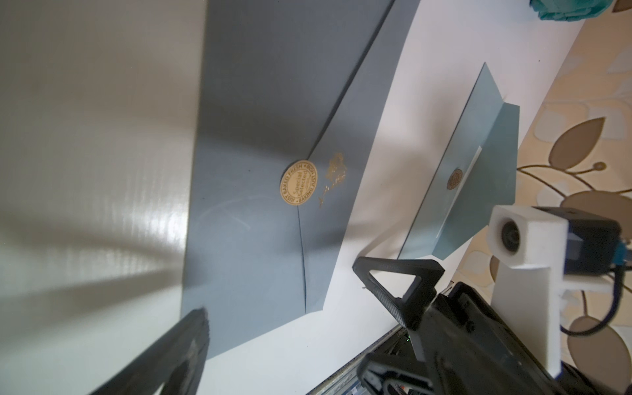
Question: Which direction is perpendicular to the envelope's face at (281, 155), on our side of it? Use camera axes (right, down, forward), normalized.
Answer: (0.60, 0.41, -0.69)

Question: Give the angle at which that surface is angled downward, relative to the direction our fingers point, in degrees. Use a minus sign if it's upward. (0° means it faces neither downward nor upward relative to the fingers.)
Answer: 4

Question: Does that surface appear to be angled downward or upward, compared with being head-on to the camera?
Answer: Downward.

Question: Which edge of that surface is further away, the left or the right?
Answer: The right edge.

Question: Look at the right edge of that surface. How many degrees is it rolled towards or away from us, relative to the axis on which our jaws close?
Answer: 37° away from us.

